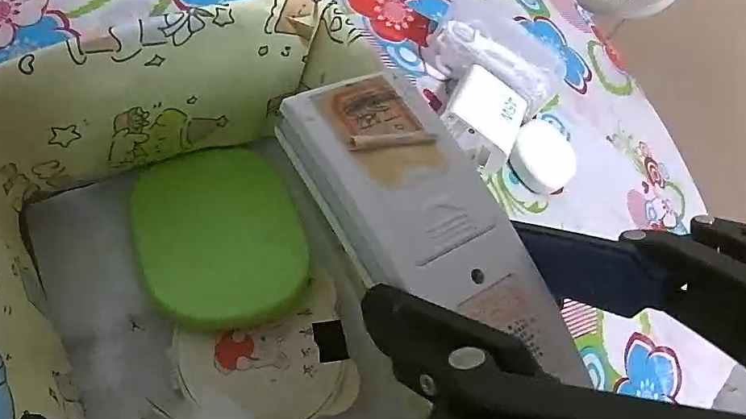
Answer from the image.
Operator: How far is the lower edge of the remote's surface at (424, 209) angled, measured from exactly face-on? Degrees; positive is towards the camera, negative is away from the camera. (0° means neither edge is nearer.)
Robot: 27
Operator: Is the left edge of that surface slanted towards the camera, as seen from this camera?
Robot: Yes
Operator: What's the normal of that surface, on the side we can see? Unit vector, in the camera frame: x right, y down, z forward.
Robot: x=0.31, y=-0.42, z=-0.85
